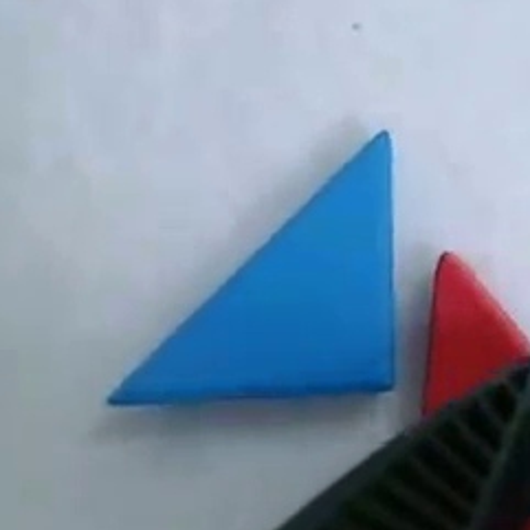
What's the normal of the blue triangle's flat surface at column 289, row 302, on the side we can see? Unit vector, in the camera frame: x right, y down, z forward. (-0.17, -0.07, -0.98)
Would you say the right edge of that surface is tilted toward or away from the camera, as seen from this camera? toward the camera
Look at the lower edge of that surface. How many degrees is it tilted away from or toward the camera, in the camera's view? 2 degrees toward the camera
